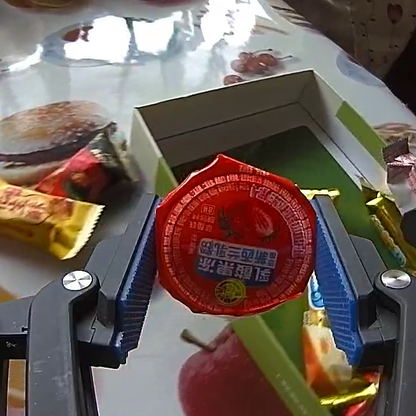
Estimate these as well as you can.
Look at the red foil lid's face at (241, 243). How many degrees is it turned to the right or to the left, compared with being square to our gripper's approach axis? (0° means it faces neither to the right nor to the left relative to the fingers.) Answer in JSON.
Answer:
{"direction": "right", "degrees": 2}
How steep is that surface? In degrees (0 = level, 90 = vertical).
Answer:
37 degrees
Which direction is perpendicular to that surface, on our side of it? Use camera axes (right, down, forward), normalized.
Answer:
[-0.02, 0.06, -1.00]
